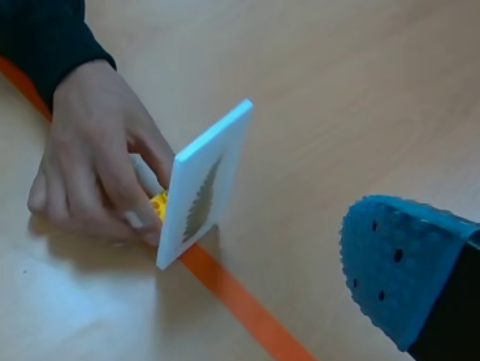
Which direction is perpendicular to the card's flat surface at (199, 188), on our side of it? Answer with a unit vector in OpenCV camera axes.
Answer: (0.79, 0.55, -0.28)
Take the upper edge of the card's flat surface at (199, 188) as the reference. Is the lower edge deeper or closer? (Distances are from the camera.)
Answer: deeper
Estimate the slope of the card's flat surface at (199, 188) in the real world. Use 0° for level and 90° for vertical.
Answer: 87 degrees
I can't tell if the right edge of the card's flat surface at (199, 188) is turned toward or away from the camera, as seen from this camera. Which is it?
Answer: away
